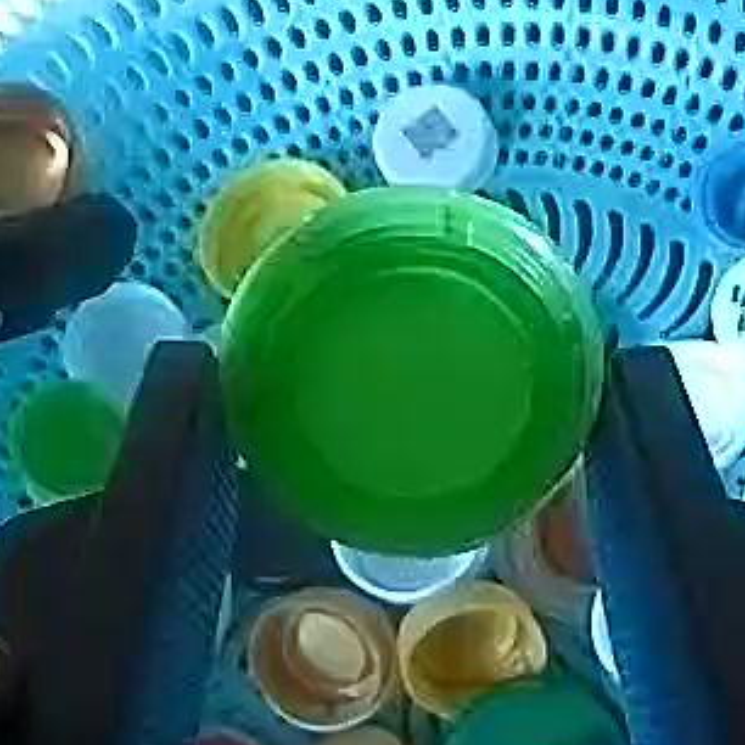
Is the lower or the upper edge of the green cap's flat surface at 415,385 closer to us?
Upper.
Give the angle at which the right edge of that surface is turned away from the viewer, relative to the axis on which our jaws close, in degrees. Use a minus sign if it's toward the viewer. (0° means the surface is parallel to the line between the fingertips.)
-4
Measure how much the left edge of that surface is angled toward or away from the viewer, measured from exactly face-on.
Away by 3°.
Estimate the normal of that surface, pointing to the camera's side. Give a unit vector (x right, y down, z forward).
x=-0.08, y=0.20, z=-0.98
